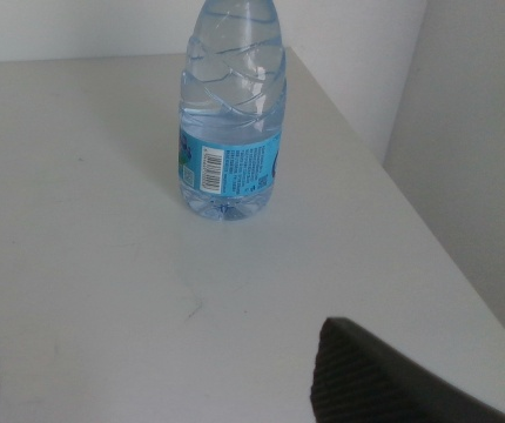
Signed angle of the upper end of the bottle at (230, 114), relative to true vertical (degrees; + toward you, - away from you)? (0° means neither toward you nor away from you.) -13
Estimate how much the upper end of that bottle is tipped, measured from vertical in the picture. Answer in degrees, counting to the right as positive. 4
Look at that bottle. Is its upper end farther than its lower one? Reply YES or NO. NO
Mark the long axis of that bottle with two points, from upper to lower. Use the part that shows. (238, 0) and (223, 220)
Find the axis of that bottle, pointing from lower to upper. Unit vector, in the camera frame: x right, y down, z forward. x=0.08, y=-0.91, z=-0.40
